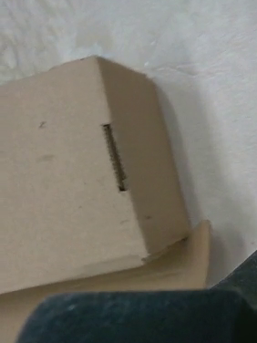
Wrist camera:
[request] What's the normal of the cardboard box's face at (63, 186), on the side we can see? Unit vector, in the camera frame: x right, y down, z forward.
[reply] x=-0.49, y=0.04, z=-0.87
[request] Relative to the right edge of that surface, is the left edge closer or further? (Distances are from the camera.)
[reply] Further.
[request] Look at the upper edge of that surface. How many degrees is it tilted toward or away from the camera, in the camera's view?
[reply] 6 degrees toward.
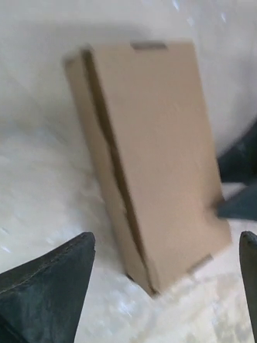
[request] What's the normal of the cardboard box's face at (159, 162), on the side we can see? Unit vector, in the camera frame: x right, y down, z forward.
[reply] x=0.51, y=0.02, z=-0.86
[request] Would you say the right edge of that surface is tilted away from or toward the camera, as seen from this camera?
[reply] Away.
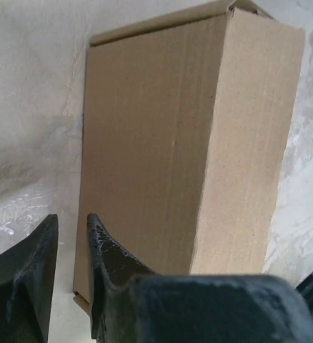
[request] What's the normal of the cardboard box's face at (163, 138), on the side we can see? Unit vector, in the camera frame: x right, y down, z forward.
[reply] x=-0.66, y=0.07, z=-0.75
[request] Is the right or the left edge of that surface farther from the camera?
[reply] Left.
